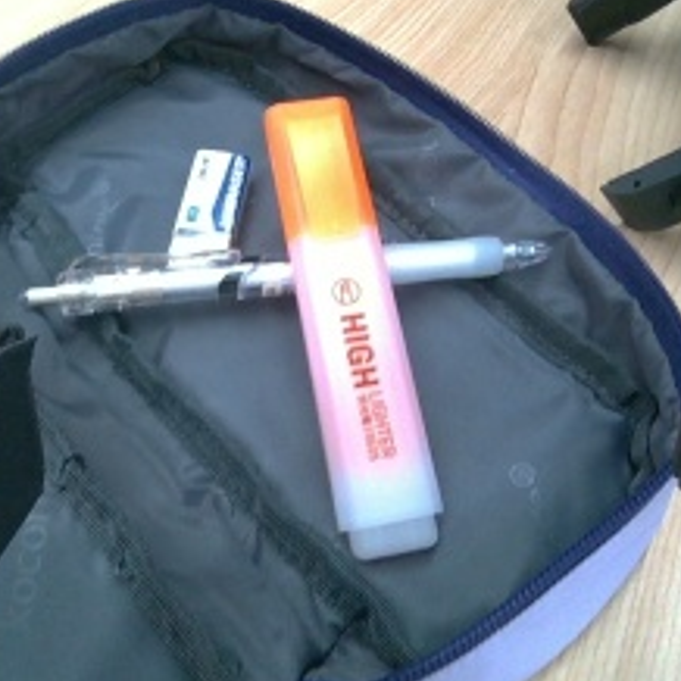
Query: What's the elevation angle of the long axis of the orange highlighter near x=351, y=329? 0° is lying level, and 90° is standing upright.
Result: 13°
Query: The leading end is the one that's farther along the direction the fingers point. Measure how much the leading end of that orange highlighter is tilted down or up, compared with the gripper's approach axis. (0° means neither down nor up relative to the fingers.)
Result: 58° up
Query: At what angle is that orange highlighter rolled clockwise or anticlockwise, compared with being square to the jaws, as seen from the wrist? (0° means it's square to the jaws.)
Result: 12° anticlockwise
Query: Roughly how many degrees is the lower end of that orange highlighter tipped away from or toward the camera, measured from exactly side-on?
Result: 18° toward
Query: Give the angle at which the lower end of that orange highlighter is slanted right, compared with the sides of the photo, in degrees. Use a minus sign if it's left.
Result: 11
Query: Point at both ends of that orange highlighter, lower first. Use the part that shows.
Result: x=396, y=555 and x=305, y=98
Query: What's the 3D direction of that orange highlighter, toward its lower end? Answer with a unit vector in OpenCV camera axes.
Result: [0.18, 0.95, -0.26]
